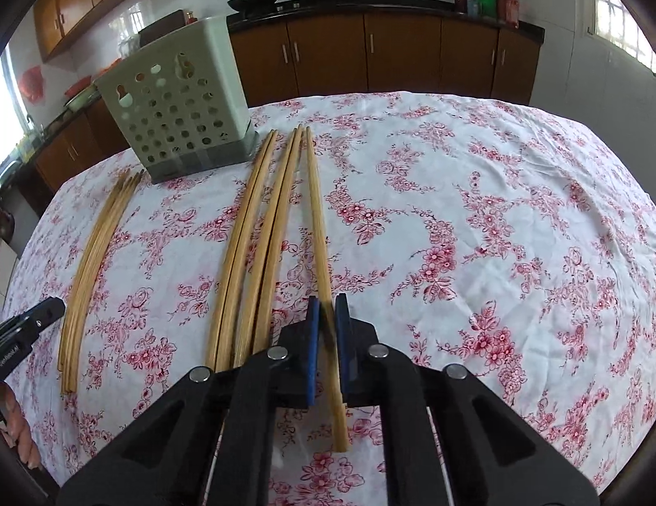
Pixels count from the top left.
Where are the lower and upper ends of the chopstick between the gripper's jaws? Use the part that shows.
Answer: x=343, y=452 and x=308, y=126
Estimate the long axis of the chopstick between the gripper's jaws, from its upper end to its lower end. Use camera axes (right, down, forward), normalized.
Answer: x=0.10, y=0.82, z=-0.57
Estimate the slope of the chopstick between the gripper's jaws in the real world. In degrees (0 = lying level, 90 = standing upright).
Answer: 0 degrees
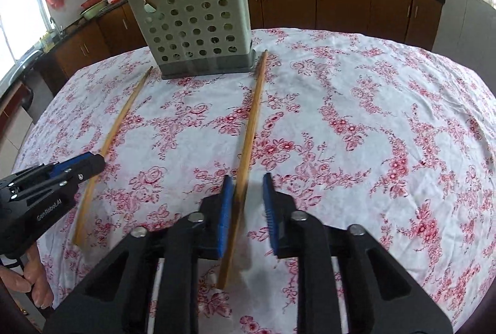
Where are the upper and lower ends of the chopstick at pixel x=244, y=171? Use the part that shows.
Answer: x=265, y=50 and x=222, y=289
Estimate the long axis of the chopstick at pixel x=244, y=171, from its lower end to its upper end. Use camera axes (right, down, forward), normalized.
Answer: x=0.15, y=-0.88, z=0.45
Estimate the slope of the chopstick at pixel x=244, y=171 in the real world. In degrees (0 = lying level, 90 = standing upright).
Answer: 1 degree
